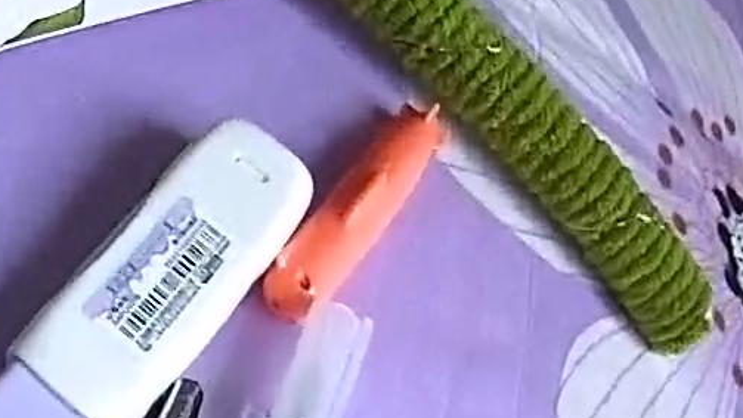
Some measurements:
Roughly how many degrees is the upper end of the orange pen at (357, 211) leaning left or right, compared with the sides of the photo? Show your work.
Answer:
Ends: upper (434, 106); lower (275, 313)
Result: right by 38 deg
